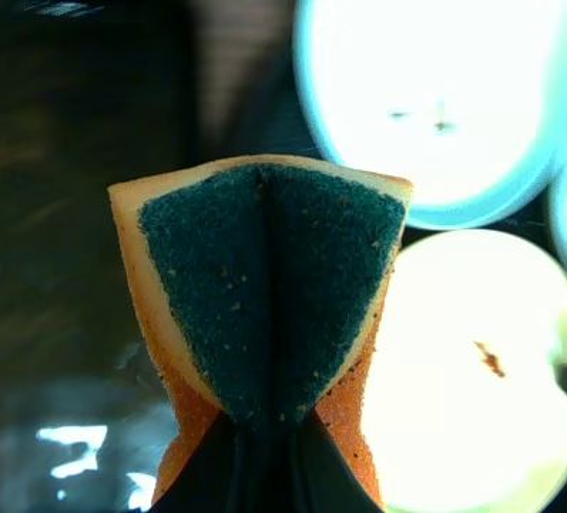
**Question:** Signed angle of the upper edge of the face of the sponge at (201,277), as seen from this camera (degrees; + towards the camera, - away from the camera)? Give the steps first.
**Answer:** Normal (right, down, forward): x=0.12, y=-0.05, z=-0.99
Result: 0

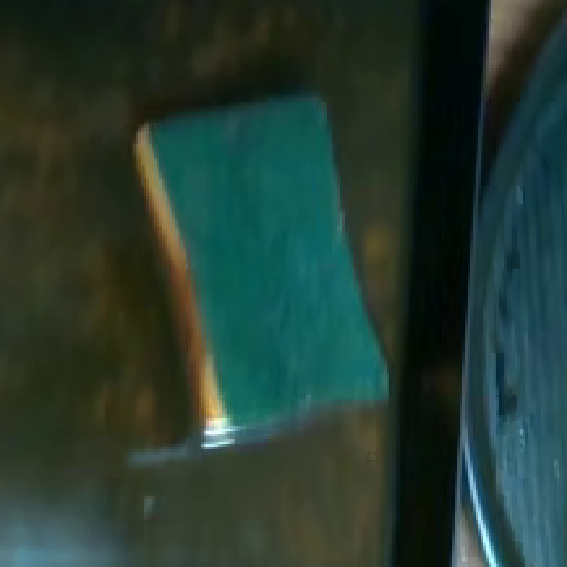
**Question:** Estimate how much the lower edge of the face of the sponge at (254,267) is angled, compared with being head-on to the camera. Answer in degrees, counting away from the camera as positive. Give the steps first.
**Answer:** Normal (right, down, forward): x=0.20, y=-0.01, z=-0.98
Result: -2

